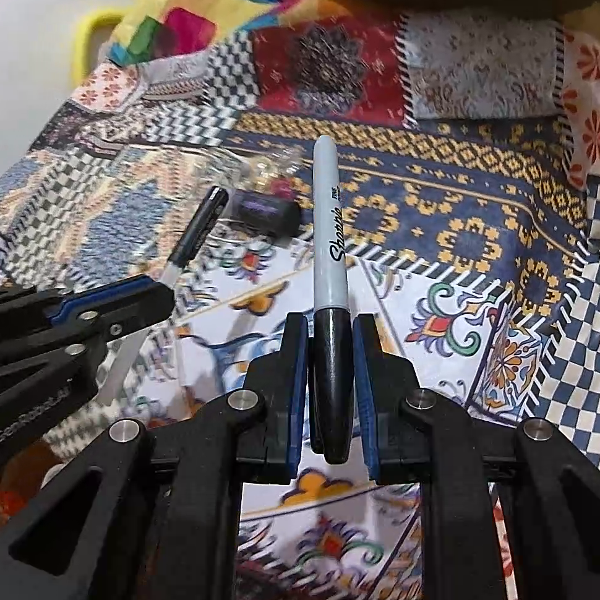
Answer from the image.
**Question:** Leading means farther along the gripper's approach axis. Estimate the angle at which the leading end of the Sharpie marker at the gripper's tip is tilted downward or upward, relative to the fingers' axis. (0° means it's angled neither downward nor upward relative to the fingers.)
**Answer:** 39 degrees upward

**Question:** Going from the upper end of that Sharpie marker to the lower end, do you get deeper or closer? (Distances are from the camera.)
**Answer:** closer

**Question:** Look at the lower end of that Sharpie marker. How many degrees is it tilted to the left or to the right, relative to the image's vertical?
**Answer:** 2 degrees to the right

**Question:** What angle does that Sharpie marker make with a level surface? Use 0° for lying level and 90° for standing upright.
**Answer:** 2 degrees

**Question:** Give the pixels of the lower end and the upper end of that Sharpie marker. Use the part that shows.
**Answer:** <336, 464> and <324, 135>

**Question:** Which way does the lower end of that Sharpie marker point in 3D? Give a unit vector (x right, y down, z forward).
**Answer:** (-0.01, 0.90, -0.45)

